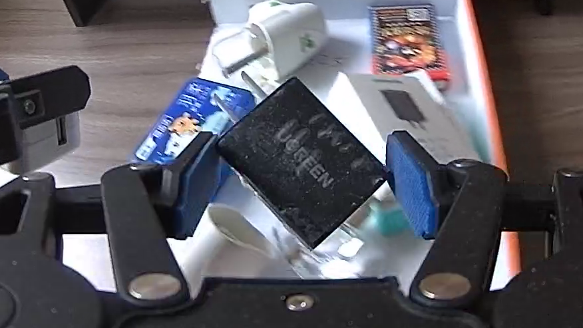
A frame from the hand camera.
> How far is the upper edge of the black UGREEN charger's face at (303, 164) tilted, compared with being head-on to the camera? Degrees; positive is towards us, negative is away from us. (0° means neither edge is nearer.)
-4
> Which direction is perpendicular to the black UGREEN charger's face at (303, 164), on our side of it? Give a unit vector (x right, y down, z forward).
[-0.06, -0.07, -1.00]
